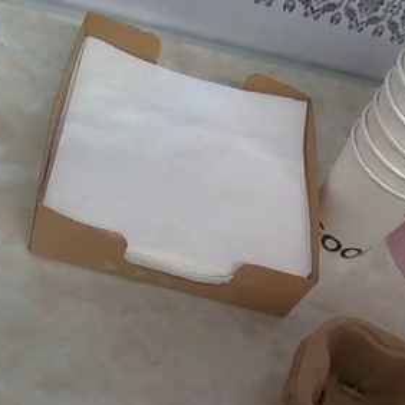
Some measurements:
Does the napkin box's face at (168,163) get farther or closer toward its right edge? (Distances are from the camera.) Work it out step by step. Normal (right, down, forward): (0.30, -0.63, -0.71)
Result: farther
